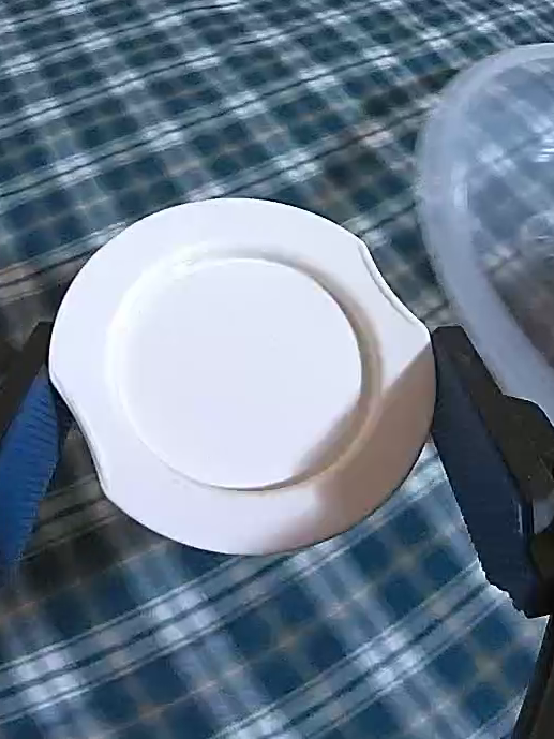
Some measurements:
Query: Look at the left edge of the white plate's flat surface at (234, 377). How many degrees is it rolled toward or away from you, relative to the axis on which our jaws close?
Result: 5° toward
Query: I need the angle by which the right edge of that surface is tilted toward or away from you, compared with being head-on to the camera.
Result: 5° away
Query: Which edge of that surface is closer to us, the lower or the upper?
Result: lower
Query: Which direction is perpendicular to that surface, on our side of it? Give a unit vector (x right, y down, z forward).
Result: x=0.14, y=-0.32, z=-0.94
